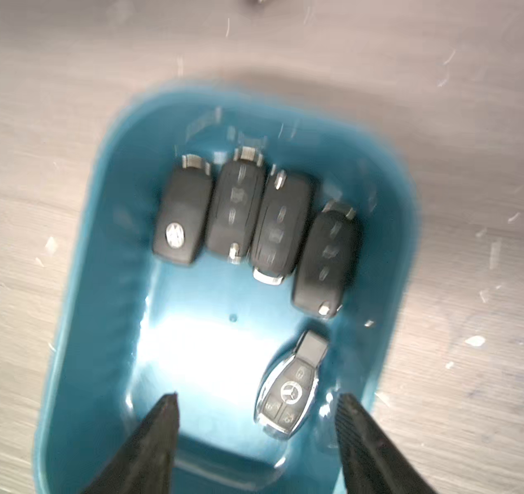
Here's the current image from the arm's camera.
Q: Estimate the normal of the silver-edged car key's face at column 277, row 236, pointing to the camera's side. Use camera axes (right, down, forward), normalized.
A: x=-0.18, y=0.03, z=-0.98
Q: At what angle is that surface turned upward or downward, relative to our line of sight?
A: 0 degrees
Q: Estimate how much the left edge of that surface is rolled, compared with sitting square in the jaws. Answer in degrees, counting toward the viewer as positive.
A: -9
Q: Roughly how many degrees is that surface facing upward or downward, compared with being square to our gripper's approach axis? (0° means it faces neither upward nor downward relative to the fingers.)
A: 24 degrees up
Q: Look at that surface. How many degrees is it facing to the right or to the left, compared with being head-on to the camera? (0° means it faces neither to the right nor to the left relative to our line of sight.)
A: 7 degrees left
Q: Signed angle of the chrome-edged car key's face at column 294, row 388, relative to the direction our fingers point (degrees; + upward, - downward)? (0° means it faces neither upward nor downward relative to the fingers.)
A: 26
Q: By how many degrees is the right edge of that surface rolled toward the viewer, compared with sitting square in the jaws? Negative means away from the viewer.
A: 4
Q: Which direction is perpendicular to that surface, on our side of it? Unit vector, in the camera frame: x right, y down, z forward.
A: x=-0.09, y=0.00, z=-1.00
